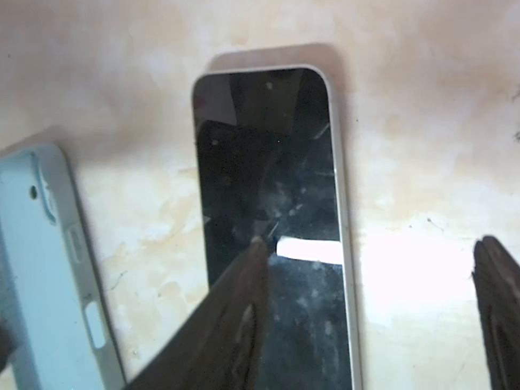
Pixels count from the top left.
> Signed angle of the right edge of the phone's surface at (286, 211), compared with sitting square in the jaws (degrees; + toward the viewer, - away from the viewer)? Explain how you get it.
Normal (right, down, forward): x=-0.56, y=0.33, z=-0.76
Line between the fingertips: x=0.96, y=0.06, z=-0.28
Result: 18
